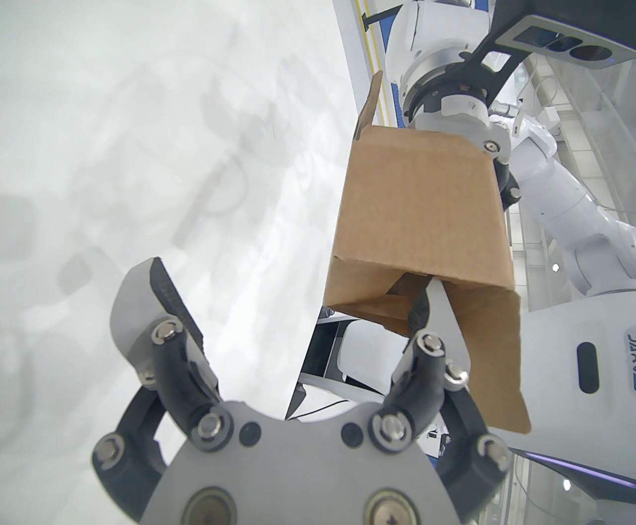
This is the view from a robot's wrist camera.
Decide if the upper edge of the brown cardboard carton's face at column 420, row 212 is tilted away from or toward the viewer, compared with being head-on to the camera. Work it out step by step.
Normal (right, down, forward): x=0.01, y=-0.47, z=-0.88
Result: away from the viewer
